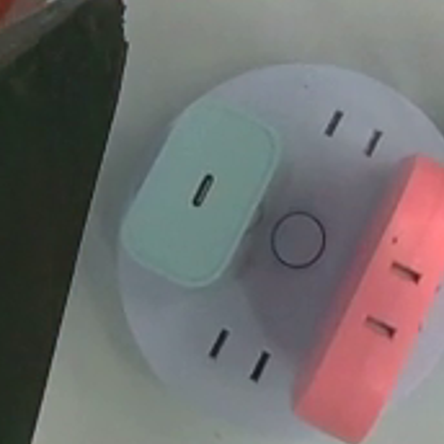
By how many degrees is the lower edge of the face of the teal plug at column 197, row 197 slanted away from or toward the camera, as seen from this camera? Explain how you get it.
Normal (right, down, forward): [-0.09, -0.06, -0.99]
Result: Toward by 5°
